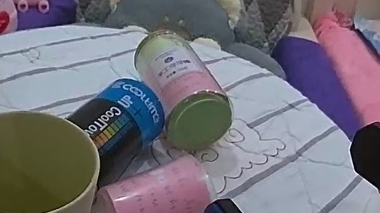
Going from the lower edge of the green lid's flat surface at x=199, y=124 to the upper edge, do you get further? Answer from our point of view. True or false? False
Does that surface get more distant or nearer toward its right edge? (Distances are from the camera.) More distant
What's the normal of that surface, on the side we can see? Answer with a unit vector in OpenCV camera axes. [0.36, 0.55, -0.75]
